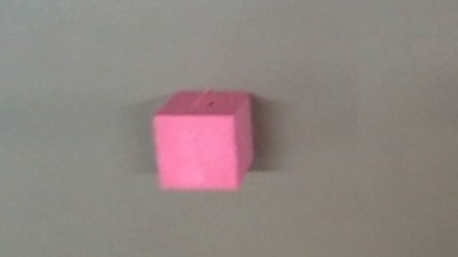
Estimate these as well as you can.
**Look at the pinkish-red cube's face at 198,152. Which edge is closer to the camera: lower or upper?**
upper

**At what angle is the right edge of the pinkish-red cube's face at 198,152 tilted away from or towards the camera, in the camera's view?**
towards by 16 degrees

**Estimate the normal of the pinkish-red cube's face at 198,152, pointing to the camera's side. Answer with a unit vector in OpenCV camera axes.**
[-0.22, 0.34, -0.91]

